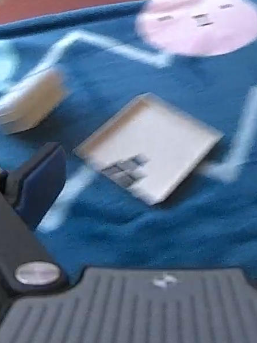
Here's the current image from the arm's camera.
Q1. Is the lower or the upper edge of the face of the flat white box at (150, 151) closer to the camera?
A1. Lower

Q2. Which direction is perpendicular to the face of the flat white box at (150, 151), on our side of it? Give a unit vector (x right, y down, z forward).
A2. [-0.05, -0.57, -0.82]

